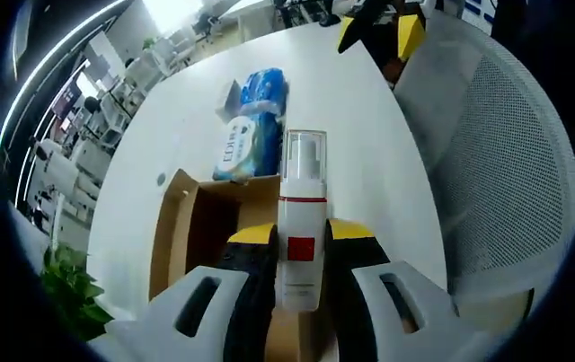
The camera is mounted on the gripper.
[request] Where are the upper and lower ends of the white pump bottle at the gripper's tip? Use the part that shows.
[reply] (307, 130) and (297, 311)
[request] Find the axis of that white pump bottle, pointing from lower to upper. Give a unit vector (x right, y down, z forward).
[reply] x=0.05, y=-1.00, z=0.01
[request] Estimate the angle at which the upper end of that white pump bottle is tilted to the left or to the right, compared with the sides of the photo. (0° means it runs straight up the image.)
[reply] to the right by 3°
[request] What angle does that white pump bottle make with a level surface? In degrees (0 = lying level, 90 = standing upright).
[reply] 22°
